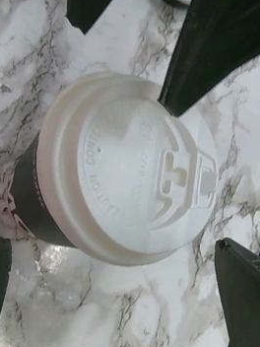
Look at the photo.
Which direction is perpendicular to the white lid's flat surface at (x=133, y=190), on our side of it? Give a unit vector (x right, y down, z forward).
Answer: (0.56, -0.13, -0.82)
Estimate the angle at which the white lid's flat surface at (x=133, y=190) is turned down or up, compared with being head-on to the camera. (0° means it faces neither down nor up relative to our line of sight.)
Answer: 7° up.
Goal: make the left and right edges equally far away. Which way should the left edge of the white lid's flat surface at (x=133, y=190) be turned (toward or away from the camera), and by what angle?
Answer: Turn it 35° away from the camera.
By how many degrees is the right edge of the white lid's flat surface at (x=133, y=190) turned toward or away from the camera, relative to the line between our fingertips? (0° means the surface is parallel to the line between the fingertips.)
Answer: 34° away from the camera.
